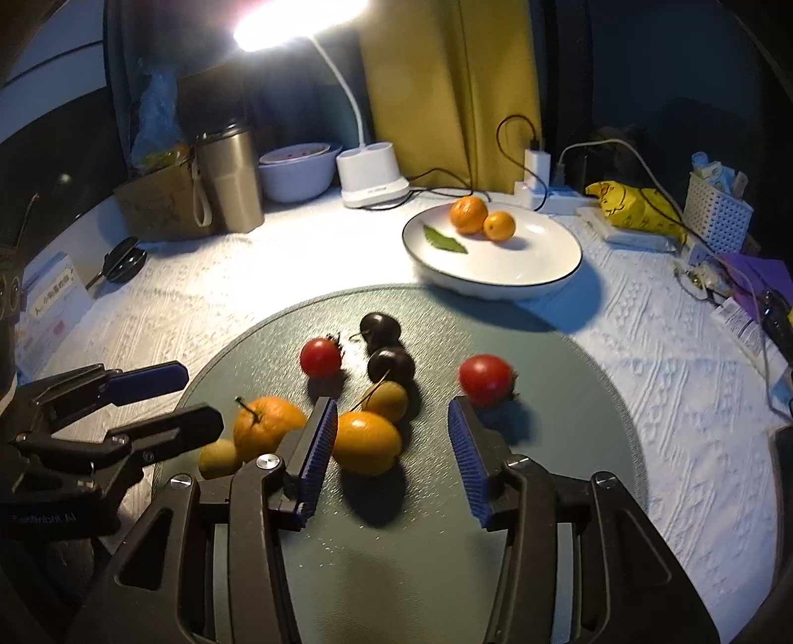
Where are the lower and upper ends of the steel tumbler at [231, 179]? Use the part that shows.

[246, 233] and [219, 125]

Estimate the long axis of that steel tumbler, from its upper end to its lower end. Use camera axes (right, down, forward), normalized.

x=0.00, y=0.69, z=0.73

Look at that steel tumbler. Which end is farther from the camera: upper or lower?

lower

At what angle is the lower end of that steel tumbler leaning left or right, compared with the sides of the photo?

14° right

